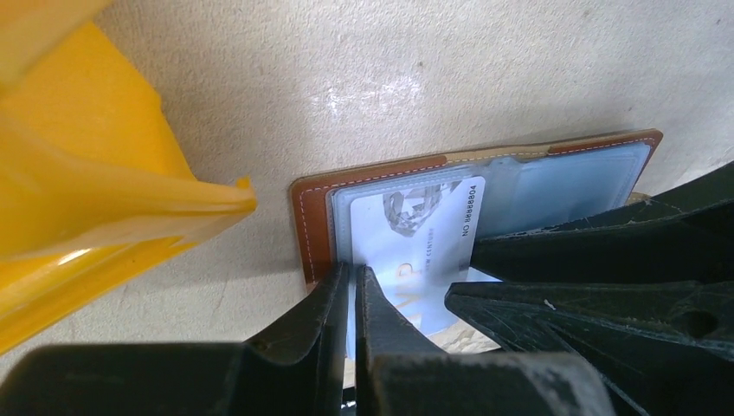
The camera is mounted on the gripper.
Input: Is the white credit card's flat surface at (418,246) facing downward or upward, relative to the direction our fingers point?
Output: up
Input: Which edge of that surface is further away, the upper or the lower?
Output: lower
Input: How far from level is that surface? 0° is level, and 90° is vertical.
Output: 3°
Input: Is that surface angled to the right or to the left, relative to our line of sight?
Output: right
